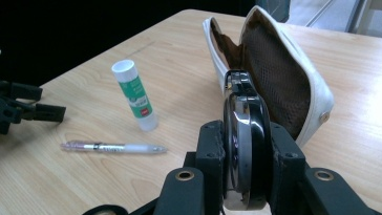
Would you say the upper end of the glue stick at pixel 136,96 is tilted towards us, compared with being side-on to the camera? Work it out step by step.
Ends: upper 120,60; lower 151,129
Axis, lower to upper (right, down, forward): (-0.19, -0.76, -0.62)
Result: yes
